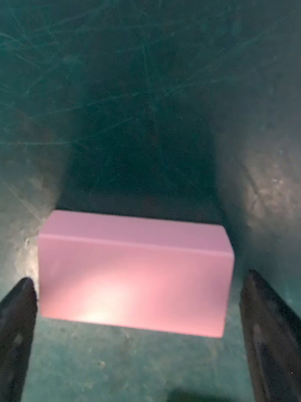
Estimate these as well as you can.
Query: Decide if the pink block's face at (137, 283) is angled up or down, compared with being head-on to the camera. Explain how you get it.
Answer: Normal (right, down, forward): (0.01, 0.42, -0.91)
Result: down
